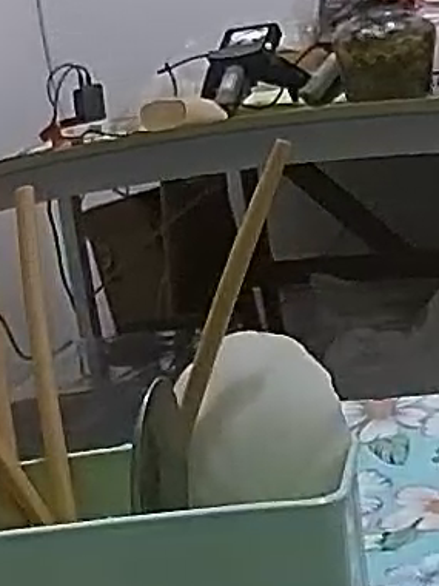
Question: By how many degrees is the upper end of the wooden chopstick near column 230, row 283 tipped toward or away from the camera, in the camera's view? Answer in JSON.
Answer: {"direction": "toward", "degrees": 4}

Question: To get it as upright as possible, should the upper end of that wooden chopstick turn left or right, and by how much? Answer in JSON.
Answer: {"turn": "left", "degrees": 28}

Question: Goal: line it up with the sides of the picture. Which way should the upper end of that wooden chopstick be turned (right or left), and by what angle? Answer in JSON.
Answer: {"turn": "left", "degrees": 20}

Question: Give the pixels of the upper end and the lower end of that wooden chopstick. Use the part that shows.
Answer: column 285, row 139 and column 182, row 429

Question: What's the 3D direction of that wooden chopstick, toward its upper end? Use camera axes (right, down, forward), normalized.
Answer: [0.31, -0.95, -0.08]

